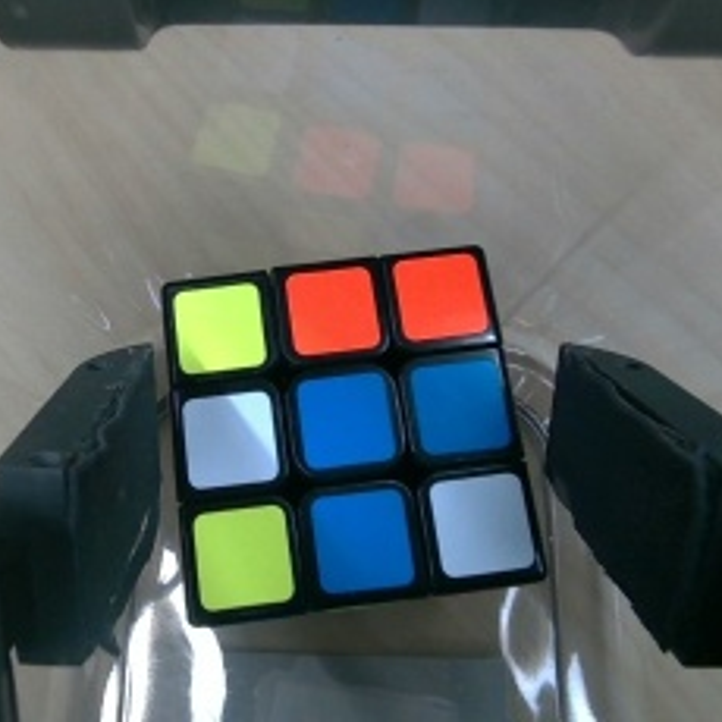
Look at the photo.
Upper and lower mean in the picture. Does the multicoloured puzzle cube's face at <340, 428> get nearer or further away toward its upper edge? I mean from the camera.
further away

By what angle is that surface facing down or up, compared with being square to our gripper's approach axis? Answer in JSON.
{"direction": "up", "degrees": 34}

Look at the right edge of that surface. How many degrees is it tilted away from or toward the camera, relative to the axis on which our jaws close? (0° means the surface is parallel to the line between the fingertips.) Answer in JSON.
{"direction": "toward", "degrees": 2}

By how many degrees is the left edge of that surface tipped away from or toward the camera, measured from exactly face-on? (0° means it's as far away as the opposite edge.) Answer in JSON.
{"direction": "toward", "degrees": 2}

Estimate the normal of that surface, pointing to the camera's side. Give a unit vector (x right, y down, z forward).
x=0.07, y=-0.25, z=-0.96

